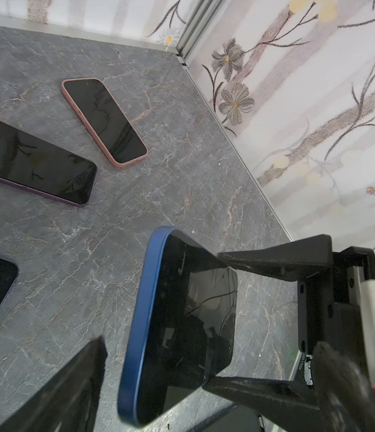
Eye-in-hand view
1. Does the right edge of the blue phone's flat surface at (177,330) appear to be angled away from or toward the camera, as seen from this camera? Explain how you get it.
Normal (right, down, forward): (0.89, 0.02, -0.46)
Result: Away from the camera.
